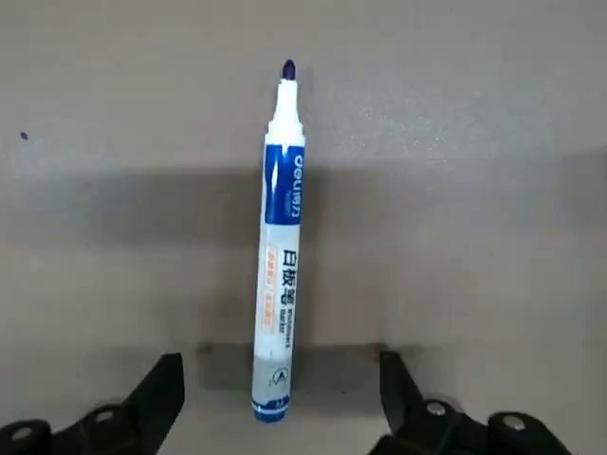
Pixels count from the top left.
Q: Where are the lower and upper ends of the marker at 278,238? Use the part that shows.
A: 268,422 and 287,59
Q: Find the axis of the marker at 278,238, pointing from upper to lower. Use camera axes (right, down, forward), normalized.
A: (-0.06, 0.99, 0.13)
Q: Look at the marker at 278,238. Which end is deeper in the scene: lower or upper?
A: lower
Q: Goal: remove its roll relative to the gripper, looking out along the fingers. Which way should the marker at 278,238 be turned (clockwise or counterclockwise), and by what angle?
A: turn it counterclockwise by 4 deg
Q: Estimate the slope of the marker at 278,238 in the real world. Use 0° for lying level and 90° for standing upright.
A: 0 deg
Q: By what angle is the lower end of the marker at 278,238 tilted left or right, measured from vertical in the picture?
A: left by 3 deg
